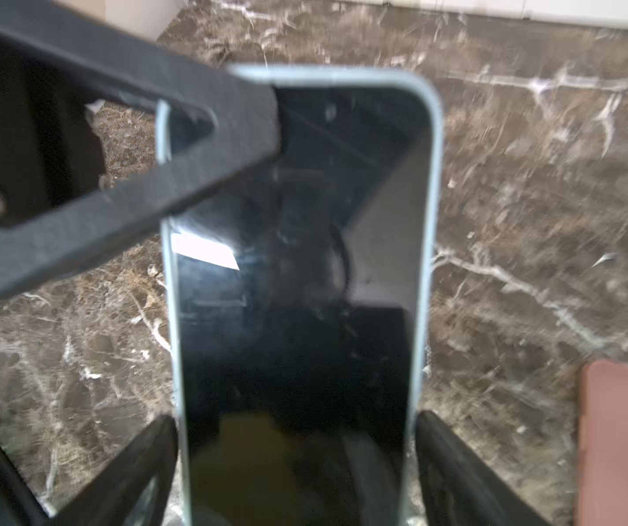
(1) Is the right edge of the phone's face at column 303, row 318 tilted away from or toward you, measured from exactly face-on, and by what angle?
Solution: away by 2 degrees
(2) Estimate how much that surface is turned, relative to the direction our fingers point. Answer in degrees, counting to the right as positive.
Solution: 0
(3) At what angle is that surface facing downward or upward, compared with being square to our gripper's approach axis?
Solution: up by 16 degrees
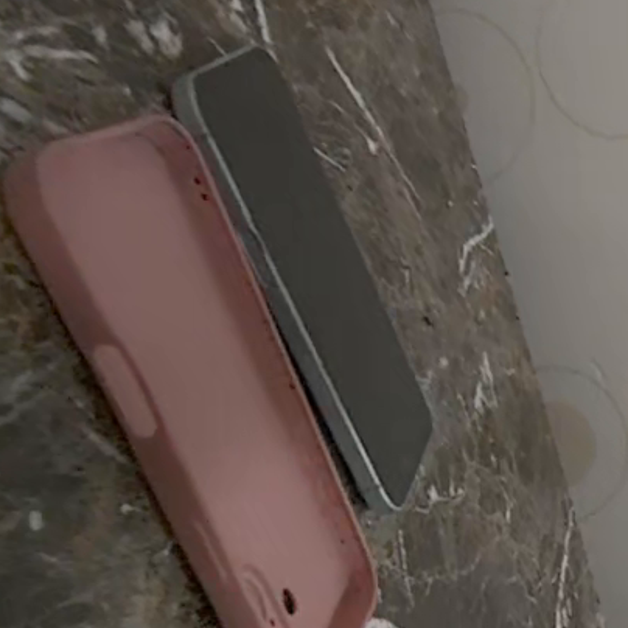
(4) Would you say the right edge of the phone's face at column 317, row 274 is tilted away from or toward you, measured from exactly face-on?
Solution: away
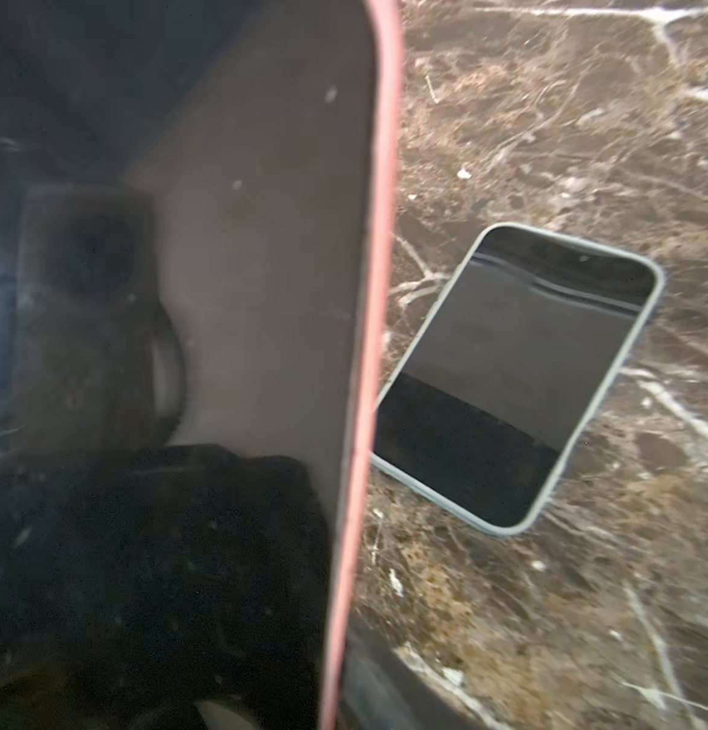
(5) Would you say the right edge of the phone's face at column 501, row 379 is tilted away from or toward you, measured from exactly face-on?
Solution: away
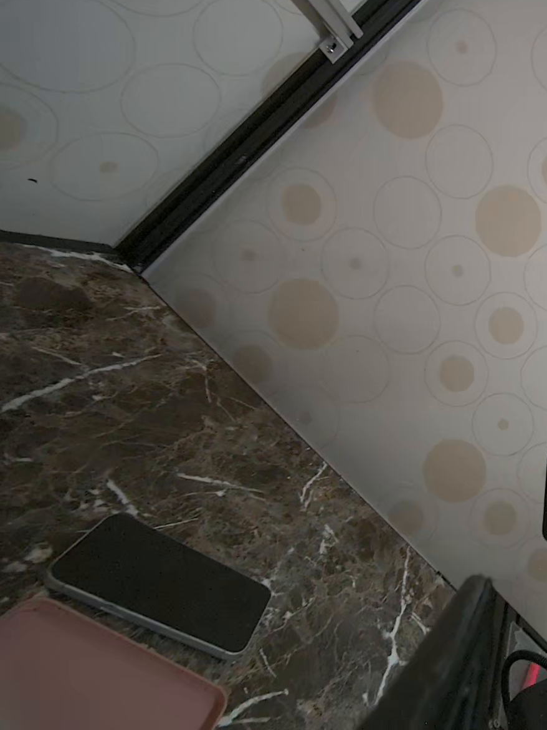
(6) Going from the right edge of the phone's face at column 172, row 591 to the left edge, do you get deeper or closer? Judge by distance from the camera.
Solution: closer
